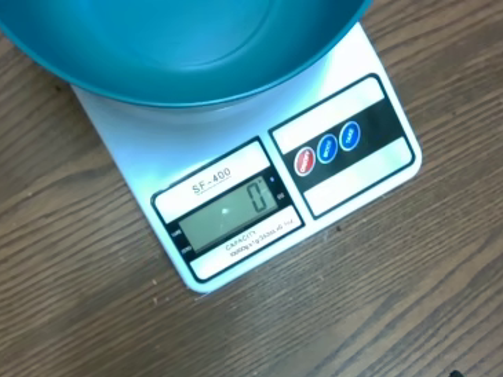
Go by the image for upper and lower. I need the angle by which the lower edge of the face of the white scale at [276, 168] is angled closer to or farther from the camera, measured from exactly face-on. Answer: Closer to the camera by 4°
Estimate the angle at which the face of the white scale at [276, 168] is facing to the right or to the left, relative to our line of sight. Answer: To the right by 12°
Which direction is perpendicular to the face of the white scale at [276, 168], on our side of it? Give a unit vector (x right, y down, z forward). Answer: (0.15, -0.02, -0.99)
